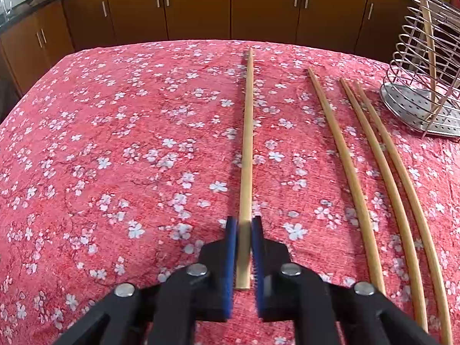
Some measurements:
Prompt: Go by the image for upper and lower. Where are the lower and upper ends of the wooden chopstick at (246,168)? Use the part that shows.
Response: (242,289) and (251,48)

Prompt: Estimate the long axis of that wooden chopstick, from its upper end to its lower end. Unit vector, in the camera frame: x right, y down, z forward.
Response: (-0.07, 0.80, -0.60)

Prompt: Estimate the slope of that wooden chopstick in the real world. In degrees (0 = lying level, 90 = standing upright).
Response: 0 deg

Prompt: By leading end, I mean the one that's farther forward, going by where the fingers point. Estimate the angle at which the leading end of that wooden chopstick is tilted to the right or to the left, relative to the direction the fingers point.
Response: right by 3 deg

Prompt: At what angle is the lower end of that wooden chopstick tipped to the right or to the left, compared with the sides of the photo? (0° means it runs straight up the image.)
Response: left by 2 deg

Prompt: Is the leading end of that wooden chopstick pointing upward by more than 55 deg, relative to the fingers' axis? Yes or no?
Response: no

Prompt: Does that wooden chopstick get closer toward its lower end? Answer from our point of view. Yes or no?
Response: yes

